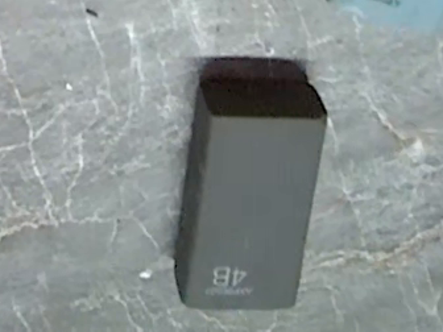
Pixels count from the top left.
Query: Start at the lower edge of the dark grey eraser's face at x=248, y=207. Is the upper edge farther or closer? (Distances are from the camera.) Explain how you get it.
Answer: Normal (right, down, forward): x=0.22, y=0.70, z=-0.68
Result: Closer.
